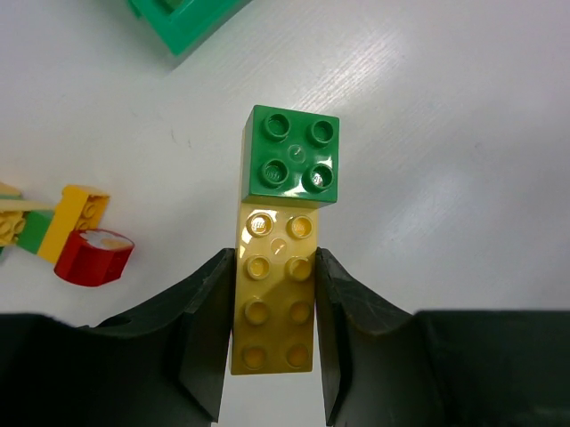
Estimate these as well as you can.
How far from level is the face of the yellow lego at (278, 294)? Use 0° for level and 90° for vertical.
9°
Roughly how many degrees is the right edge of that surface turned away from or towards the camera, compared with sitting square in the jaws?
away from the camera by 12°
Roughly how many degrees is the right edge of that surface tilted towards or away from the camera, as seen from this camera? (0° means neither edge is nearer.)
away from the camera by 10°
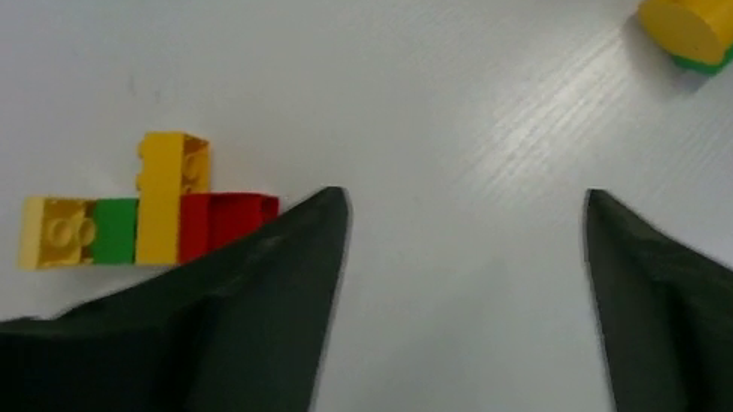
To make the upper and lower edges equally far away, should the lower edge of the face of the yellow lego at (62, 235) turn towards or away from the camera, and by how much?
turn it away from the camera by 1°
